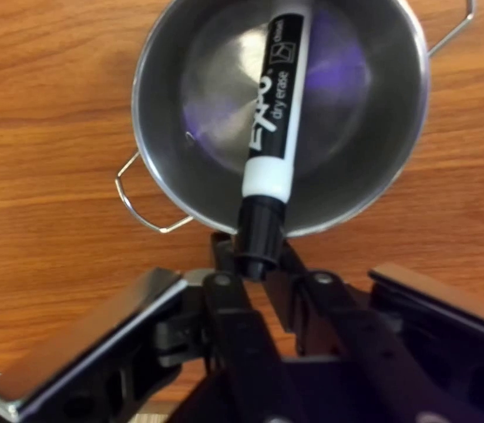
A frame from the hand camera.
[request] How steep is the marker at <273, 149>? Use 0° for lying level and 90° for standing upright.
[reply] 33 degrees
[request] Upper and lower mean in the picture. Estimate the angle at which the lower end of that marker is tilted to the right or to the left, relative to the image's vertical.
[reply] 8 degrees to the left
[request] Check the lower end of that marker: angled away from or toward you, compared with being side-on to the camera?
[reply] toward me
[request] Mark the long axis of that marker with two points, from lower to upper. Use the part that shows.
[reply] <254, 279> and <293, 3>
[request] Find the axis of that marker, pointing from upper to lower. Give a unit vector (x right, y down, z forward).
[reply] [-0.14, 0.96, -0.22]
